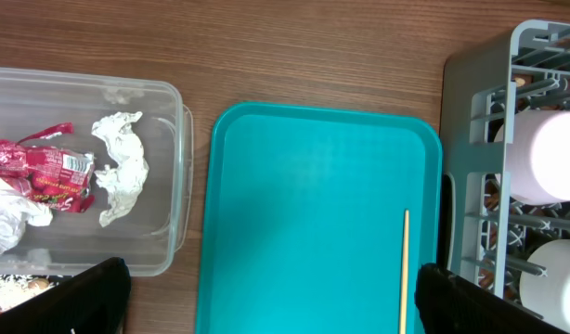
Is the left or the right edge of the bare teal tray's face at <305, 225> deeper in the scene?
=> Right.
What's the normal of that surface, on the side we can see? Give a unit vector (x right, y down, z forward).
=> [0.12, -0.03, -0.99]
